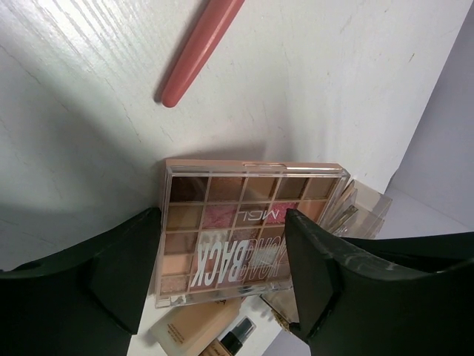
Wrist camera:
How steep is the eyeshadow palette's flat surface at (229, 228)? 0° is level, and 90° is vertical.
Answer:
27°
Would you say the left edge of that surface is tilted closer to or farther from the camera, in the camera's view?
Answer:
closer to the camera
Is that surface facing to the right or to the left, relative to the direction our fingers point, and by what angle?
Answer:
19° to the right
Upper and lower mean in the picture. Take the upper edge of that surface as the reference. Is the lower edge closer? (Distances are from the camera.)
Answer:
no
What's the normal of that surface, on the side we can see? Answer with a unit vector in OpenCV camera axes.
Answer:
(0.32, 0.57, -0.76)
